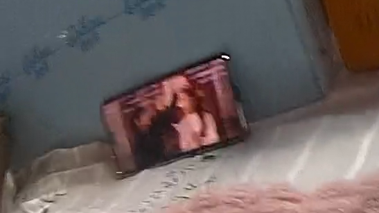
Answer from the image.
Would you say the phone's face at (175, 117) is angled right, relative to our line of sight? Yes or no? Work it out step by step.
Normal (right, down, forward): x=-0.55, y=0.10, z=-0.83
Result: No.
